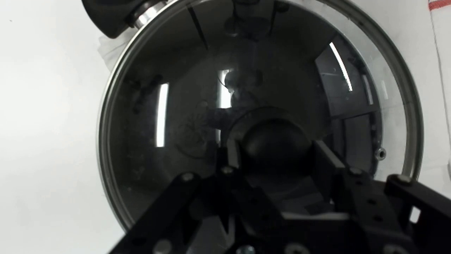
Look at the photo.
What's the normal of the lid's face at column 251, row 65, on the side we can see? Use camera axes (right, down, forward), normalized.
x=0.02, y=0.09, z=-1.00
